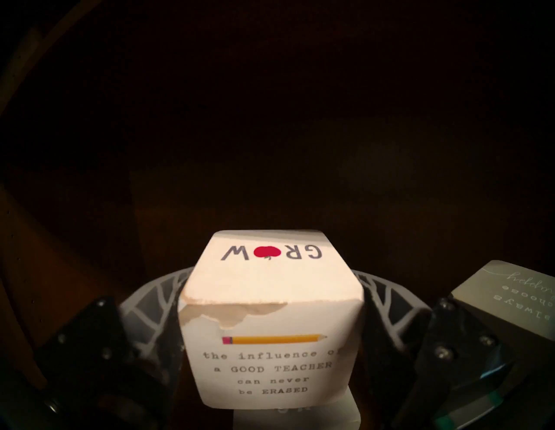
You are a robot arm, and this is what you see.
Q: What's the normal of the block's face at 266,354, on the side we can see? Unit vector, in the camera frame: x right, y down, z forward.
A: [0.07, 0.25, -0.97]
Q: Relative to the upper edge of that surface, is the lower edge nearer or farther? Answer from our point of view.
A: Farther
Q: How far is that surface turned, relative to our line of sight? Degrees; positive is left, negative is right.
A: -2
